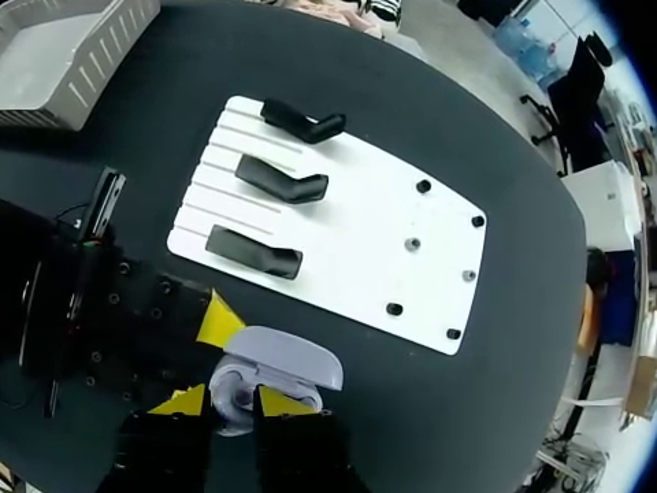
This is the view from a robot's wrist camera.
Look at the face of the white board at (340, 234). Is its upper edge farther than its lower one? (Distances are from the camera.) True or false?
True
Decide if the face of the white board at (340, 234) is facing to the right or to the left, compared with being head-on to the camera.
To the right
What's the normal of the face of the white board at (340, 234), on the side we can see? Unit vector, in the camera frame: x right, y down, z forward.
(0.28, -0.12, -0.95)
